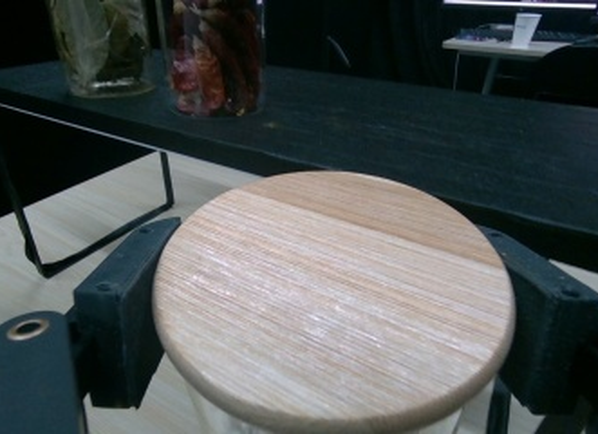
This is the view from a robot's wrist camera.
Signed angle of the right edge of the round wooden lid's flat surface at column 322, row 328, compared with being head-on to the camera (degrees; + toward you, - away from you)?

-3

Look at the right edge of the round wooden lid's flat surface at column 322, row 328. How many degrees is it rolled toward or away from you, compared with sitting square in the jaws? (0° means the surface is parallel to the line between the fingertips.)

2 degrees toward me.

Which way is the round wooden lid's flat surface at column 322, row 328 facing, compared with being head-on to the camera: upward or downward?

Upward.

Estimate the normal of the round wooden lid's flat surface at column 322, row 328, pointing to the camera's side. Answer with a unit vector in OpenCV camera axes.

[0.00, -0.80, -0.60]

